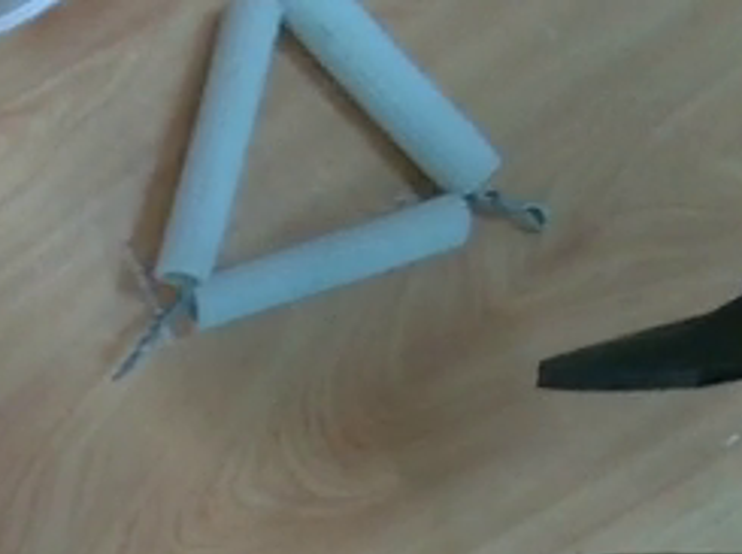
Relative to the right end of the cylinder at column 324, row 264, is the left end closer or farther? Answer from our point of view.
Closer
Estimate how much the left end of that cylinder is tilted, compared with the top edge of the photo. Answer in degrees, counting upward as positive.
-18
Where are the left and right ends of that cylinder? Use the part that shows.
column 191, row 307 and column 470, row 217
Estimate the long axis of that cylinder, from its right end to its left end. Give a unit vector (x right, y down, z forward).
[-0.86, 0.24, -0.46]
